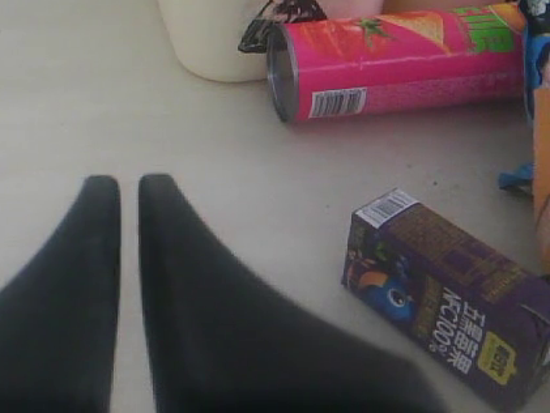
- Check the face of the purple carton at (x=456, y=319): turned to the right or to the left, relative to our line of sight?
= To the left.
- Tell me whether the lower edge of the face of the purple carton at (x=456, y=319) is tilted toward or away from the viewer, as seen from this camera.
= Away from the viewer.
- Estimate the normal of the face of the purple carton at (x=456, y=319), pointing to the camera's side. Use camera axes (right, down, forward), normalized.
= [-0.73, 0.45, -0.51]
